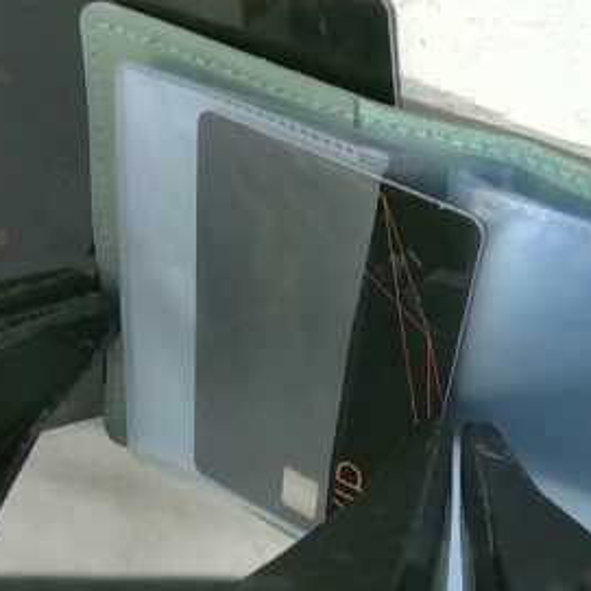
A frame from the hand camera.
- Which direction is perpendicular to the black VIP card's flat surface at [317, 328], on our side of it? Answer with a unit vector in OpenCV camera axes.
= [-0.63, 0.36, -0.69]
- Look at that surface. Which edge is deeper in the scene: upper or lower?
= lower
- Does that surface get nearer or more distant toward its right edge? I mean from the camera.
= nearer
